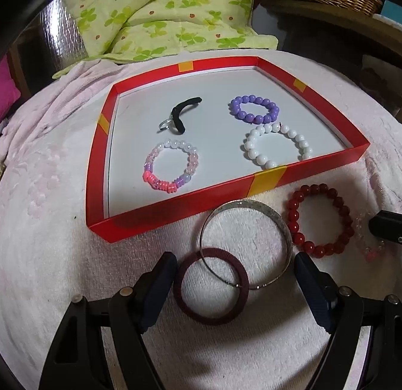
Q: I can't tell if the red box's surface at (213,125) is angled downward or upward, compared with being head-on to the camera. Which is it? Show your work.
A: Normal (right, down, forward): x=-0.10, y=-0.53, z=-0.84
Result: upward
